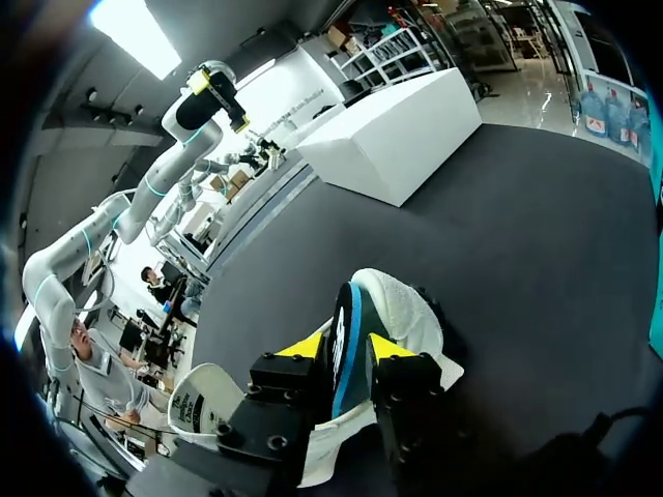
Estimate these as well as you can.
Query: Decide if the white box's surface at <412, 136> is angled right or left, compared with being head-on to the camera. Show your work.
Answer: Normal (right, down, forward): [0.39, 0.40, -0.83]
Result: Right
